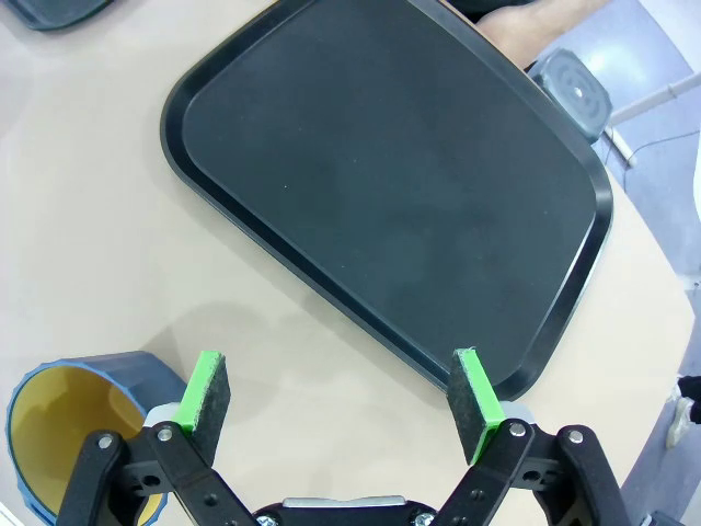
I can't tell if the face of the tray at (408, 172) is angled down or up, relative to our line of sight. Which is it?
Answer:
Up.
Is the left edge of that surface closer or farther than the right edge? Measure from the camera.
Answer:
Closer.
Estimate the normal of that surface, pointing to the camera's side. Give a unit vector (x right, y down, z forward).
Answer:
[0.23, -0.10, -0.97]
